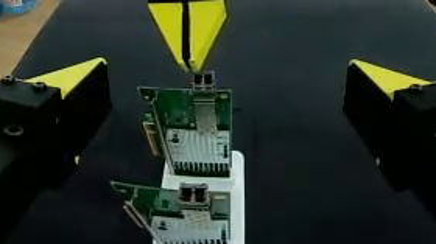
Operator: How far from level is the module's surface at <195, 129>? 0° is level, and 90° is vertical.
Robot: 85 degrees
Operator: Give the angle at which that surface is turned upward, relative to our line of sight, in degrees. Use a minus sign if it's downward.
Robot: -52
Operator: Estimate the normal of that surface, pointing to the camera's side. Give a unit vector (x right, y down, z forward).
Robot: x=-0.05, y=0.77, z=-0.64
